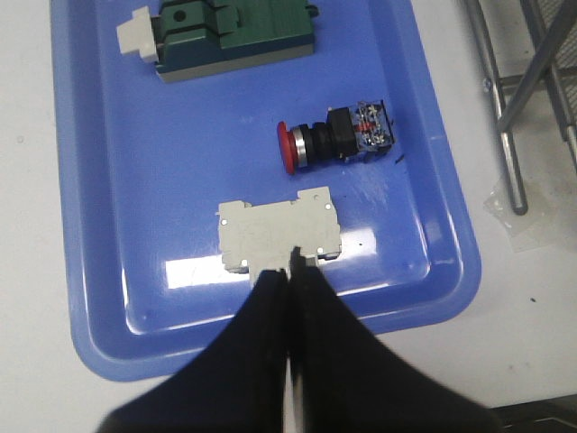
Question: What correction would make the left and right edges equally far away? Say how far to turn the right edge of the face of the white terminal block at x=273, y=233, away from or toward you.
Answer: Turn it 5 degrees away from me.

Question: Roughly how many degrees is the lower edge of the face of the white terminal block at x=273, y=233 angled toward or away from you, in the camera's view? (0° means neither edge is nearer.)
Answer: 7 degrees toward me.

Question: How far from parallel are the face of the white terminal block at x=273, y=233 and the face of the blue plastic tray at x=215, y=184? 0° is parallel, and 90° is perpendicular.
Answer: 0 degrees.

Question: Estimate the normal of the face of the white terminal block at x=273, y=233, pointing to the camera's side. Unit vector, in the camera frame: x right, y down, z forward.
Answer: [-0.06, -0.16, -0.98]

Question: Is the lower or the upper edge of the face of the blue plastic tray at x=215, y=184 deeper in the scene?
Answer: The upper edge.

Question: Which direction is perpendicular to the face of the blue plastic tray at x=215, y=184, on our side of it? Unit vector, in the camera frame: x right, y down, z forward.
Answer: [-0.06, -0.17, -0.98]

